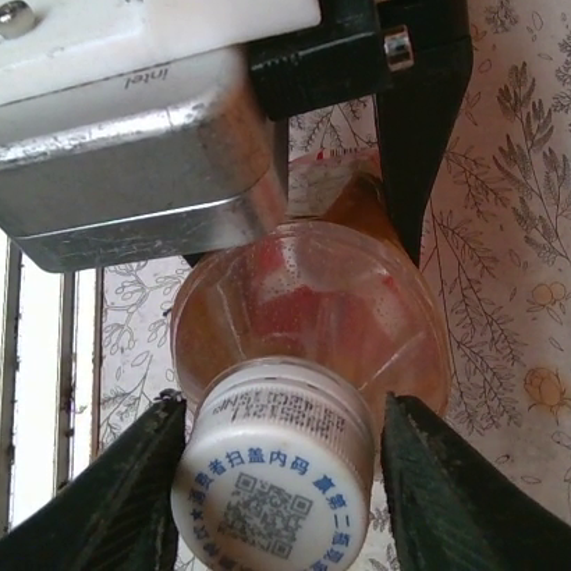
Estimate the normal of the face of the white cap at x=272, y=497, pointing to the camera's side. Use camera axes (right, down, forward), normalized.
x=-0.16, y=0.32, z=-0.93
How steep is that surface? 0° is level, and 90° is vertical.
25 degrees
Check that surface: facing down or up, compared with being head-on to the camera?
down
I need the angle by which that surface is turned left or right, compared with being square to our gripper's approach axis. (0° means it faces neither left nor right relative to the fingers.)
10 degrees left
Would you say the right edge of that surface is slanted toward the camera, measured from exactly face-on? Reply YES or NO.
YES
